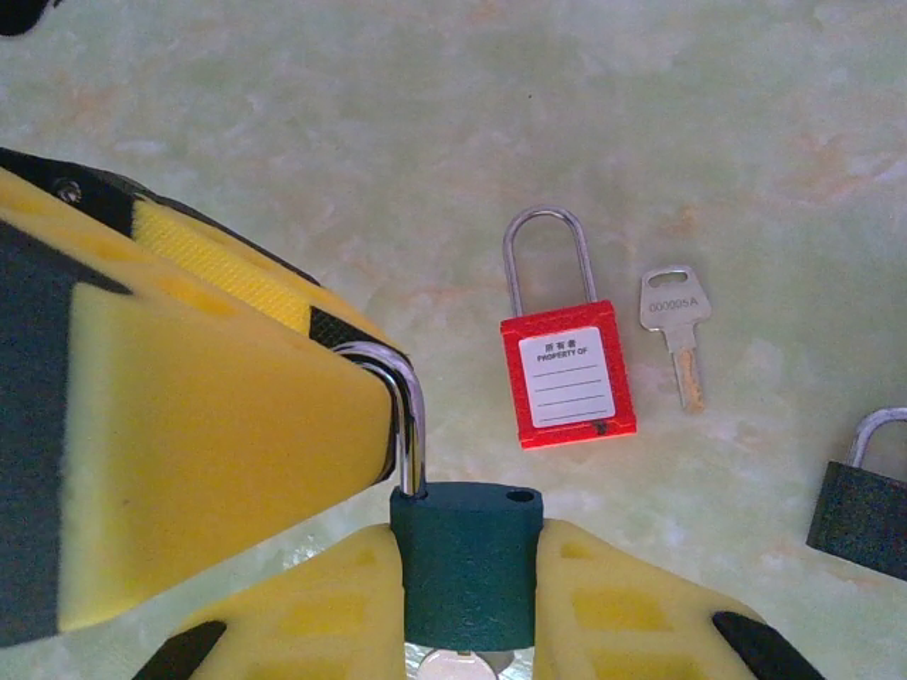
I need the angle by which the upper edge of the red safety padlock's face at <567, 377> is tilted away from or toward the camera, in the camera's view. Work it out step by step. Normal (right, down, forward): (-0.26, -0.12, -0.96)
Result: Away from the camera by 3 deg.
